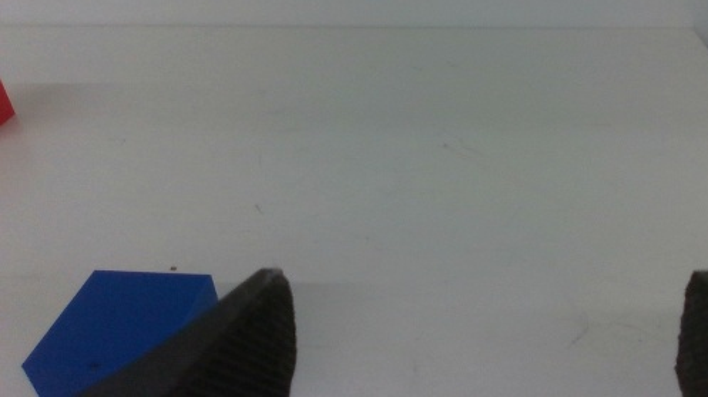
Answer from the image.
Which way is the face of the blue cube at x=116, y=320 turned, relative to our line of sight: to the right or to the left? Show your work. Normal (right, down, forward): x=-0.10, y=-0.79, z=-0.60
Result: left
